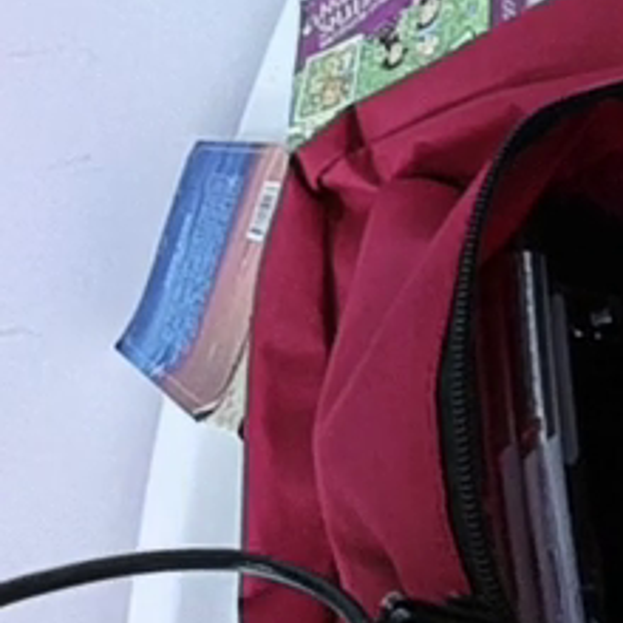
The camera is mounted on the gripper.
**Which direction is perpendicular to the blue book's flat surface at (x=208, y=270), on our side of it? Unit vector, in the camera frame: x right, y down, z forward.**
x=-0.85, y=-0.30, z=-0.44

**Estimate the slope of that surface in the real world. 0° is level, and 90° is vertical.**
3 deg.

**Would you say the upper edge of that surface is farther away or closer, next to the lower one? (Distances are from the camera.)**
Farther away.

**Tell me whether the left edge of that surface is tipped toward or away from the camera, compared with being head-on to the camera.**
Away.

